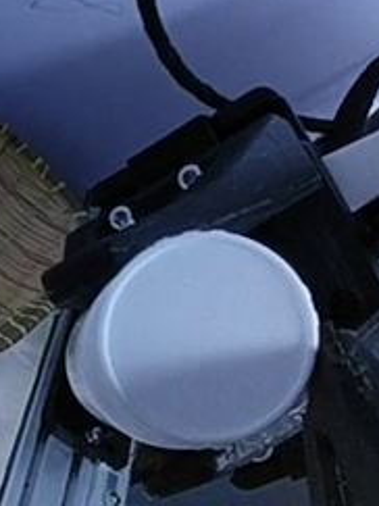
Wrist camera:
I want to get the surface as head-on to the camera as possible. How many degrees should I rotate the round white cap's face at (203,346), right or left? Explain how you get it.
Normal (right, down, forward): [0.06, -0.23, -0.97]
Result: Turn it 5 degrees left.
